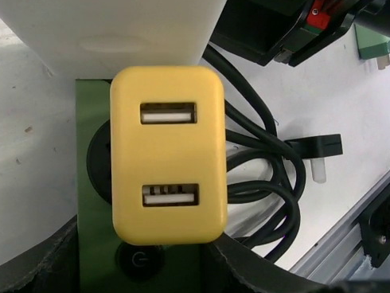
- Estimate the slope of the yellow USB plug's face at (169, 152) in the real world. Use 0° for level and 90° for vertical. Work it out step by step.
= Normal (right, down, forward): [0.15, -0.06, -0.99]
Up: [0.64, 0.01, -0.77]
Result: 32 degrees.
